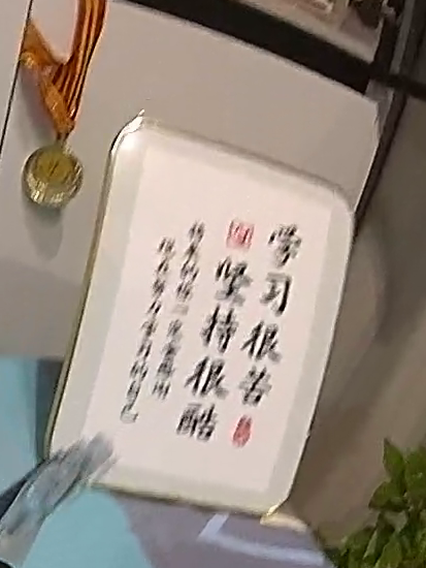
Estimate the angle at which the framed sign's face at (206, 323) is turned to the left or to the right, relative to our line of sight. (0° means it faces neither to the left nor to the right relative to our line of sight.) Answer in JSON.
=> {"direction": "right", "degrees": 22}
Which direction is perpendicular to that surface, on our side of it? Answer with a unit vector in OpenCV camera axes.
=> x=0.39, y=0.00, z=-0.92
